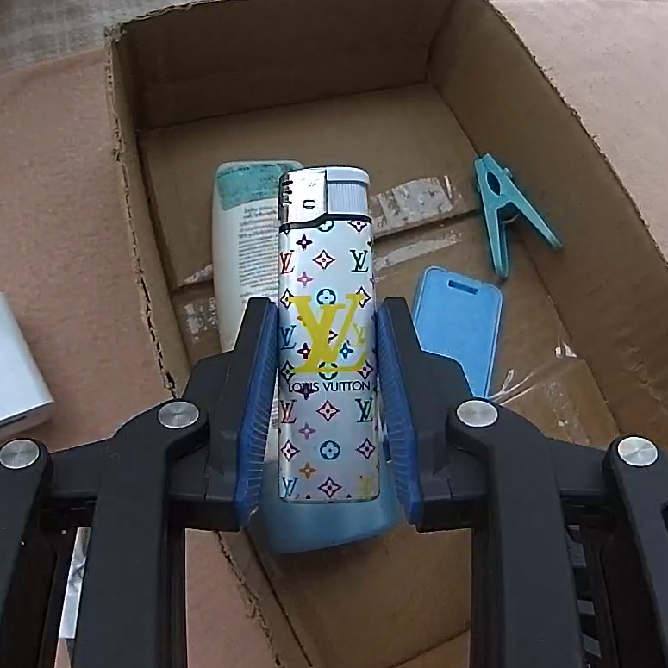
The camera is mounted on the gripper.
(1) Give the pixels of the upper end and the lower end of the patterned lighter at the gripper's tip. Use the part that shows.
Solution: (320, 167) and (331, 502)
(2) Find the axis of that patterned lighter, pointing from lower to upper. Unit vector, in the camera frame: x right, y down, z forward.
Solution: (-0.04, -1.00, 0.08)
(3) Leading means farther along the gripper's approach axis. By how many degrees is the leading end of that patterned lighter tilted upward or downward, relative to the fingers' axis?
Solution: Upward by 53°
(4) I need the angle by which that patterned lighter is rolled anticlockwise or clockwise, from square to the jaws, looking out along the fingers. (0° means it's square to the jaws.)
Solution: Anticlockwise by 3°
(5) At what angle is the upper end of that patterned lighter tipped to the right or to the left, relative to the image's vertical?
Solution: To the left by 2°
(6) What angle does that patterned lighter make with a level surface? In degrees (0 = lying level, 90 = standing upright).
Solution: 12°
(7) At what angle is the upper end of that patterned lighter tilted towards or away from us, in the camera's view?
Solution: Away from us by 5°
